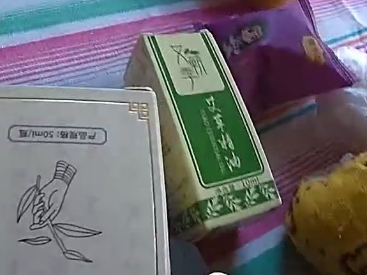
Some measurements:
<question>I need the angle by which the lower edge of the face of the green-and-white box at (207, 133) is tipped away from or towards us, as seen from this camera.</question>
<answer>Towards us by 27°</answer>
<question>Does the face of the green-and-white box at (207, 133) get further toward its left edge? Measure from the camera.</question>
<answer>No</answer>
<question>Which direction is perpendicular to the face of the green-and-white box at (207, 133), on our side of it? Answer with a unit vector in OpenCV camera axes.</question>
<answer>[0.36, -0.40, -0.84]</answer>
